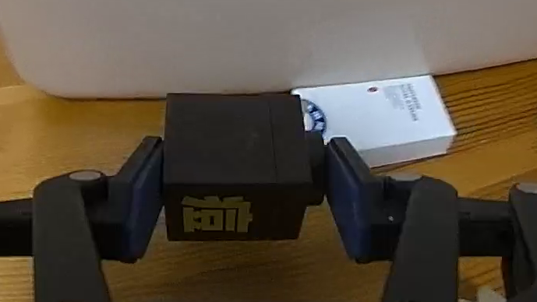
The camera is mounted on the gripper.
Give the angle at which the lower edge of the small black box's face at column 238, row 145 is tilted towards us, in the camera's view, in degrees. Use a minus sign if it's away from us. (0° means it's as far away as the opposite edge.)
43
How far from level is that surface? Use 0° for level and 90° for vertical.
11 deg
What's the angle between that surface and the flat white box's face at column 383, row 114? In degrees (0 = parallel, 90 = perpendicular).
11 deg
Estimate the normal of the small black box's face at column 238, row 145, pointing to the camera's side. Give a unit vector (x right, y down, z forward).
(0.03, -0.67, -0.74)
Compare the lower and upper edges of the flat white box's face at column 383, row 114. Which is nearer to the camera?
lower
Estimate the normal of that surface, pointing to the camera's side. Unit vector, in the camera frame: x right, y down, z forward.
(0.07, -0.52, -0.85)
